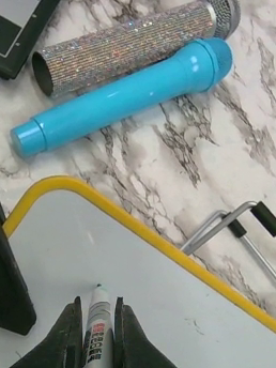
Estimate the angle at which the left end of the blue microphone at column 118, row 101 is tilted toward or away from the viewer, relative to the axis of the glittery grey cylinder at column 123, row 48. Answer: Away by 3°.
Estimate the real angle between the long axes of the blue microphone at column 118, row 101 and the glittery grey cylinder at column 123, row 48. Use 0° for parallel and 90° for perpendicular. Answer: 3°.
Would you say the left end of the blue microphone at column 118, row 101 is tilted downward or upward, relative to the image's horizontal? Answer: Down.
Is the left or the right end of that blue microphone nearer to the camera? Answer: Left.
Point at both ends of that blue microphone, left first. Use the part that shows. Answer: column 14, row 147 and column 231, row 51
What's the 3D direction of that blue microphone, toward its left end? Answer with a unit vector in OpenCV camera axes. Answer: x=-0.80, y=0.42, z=-0.42
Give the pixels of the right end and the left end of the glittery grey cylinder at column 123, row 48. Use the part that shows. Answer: column 215, row 14 and column 36, row 81
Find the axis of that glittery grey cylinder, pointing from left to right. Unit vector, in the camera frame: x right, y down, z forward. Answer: x=0.79, y=-0.41, z=0.46
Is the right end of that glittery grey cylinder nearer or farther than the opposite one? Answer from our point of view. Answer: Farther.
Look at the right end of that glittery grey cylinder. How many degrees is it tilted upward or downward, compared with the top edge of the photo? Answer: Up by 20°.
